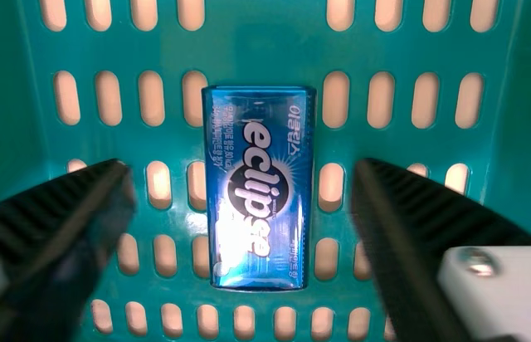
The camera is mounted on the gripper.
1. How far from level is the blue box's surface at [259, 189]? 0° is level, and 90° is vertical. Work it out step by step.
Normal (right, down, forward): (-0.02, 0.29, -0.96)
Up: (-0.03, 0.35, -0.94)
Result: 3 deg.
